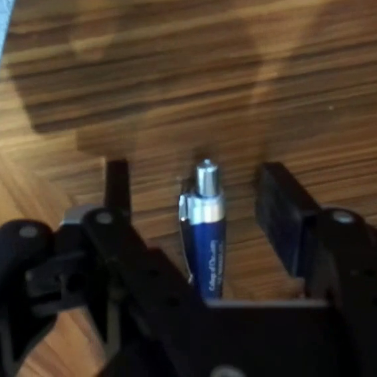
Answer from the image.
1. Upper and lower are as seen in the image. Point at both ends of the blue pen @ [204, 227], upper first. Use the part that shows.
[203, 159] and [204, 299]
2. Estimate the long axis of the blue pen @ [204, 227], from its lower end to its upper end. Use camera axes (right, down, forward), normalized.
(-0.01, -0.94, -0.34)
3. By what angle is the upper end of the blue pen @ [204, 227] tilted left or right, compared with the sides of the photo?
Left by 1°
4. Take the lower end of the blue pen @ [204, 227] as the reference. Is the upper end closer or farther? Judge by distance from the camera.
Closer
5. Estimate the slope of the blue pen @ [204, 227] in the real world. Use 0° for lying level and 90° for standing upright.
17°
